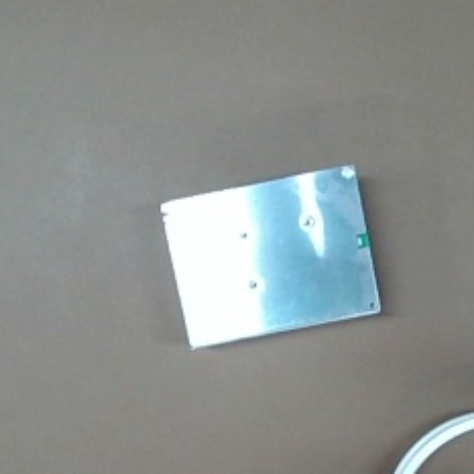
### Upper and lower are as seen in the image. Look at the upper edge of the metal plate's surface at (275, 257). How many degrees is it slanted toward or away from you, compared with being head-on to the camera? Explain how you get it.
Normal (right, down, forward): (-0.08, -0.03, -1.00)
Result: 0°

